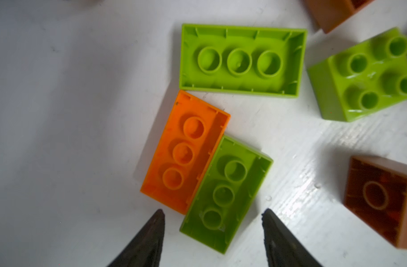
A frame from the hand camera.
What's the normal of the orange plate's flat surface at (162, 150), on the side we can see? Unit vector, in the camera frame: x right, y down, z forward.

x=-0.07, y=0.17, z=-0.98

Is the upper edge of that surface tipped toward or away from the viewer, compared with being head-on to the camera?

toward

